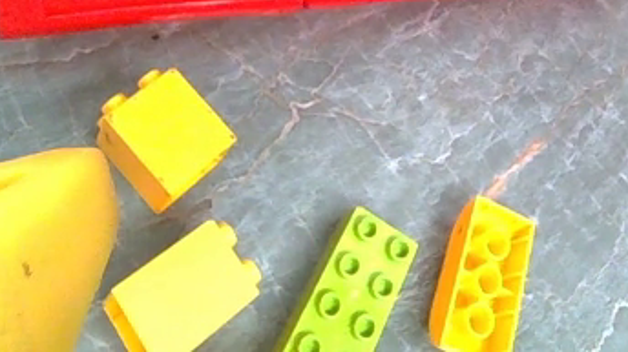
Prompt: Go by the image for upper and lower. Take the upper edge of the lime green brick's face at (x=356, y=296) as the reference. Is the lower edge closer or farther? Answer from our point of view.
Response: closer

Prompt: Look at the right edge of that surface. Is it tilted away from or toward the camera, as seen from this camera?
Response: away from the camera

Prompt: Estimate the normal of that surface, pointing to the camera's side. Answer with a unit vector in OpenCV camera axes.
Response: [0.31, -0.28, -0.91]

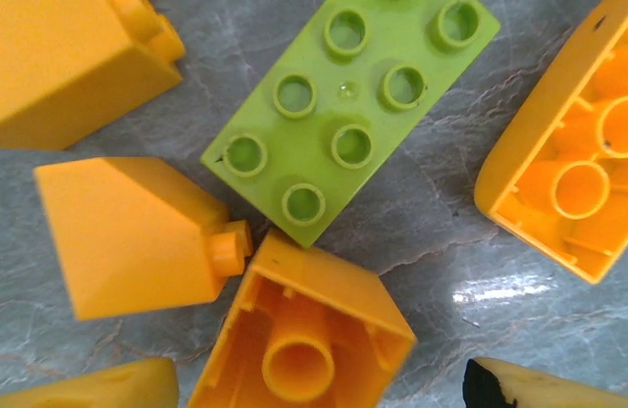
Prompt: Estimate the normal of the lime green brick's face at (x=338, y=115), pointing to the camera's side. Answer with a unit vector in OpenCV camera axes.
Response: [0.03, 0.10, -0.99]

